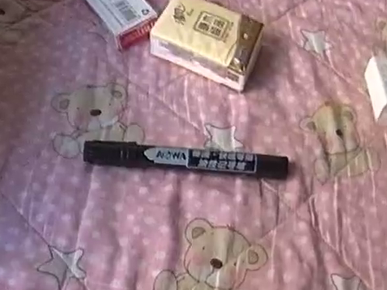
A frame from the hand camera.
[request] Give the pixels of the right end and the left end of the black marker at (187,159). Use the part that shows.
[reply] (289,168) and (82,151)
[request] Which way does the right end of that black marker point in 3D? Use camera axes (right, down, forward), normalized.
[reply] x=0.99, y=0.07, z=0.11
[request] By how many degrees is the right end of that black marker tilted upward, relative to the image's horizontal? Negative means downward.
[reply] -5
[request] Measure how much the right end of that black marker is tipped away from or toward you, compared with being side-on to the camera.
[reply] 6 degrees away
